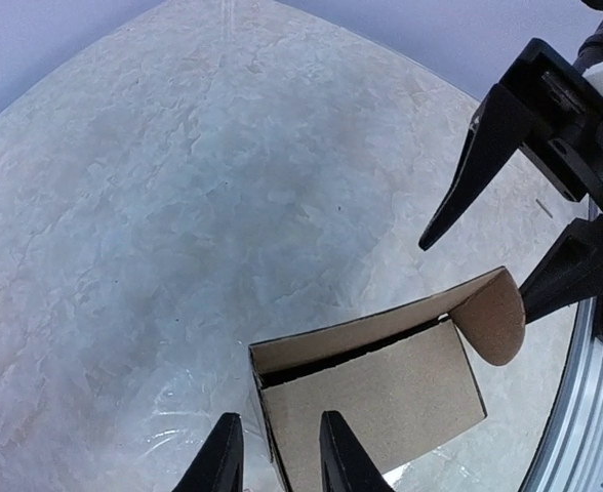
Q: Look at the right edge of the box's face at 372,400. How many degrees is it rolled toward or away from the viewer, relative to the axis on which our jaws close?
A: 6 degrees away from the viewer.
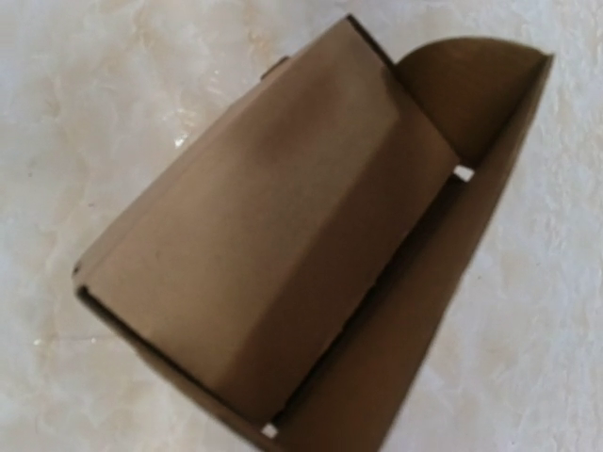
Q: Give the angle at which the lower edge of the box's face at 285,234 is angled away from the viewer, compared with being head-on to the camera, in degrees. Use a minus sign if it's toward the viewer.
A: -3
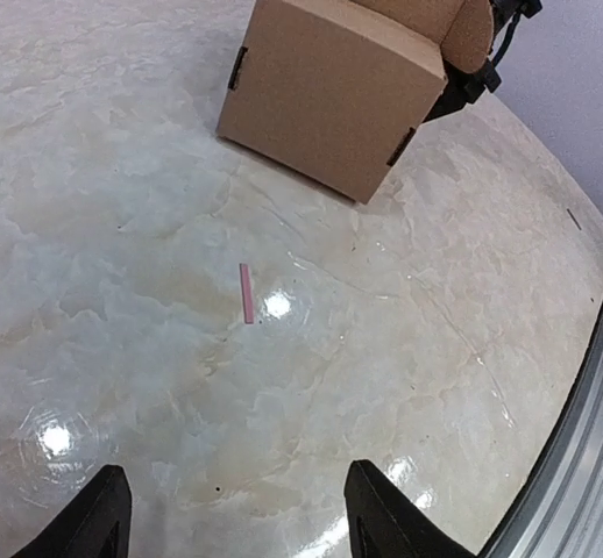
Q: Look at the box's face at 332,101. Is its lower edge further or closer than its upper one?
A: Further.
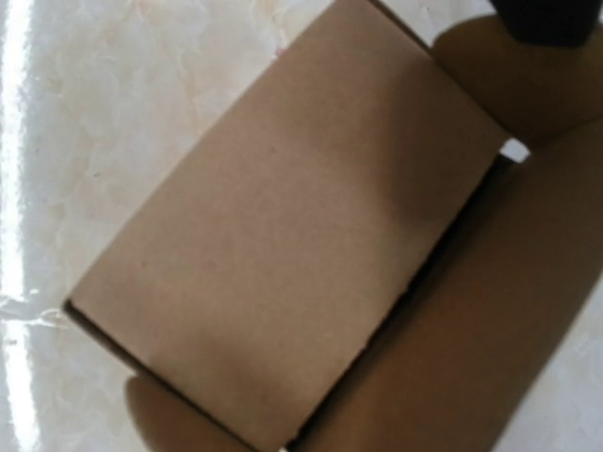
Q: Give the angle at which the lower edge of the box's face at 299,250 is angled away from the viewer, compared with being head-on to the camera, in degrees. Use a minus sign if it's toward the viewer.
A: -4
